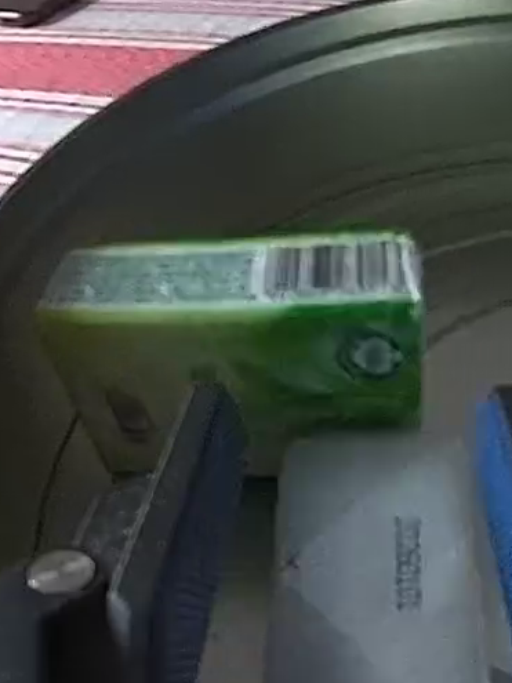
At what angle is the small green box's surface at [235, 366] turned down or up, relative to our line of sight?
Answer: Down by 41°.
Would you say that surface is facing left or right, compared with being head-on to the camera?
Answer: Left.
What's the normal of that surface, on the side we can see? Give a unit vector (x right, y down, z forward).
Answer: x=-0.16, y=0.63, z=-0.76
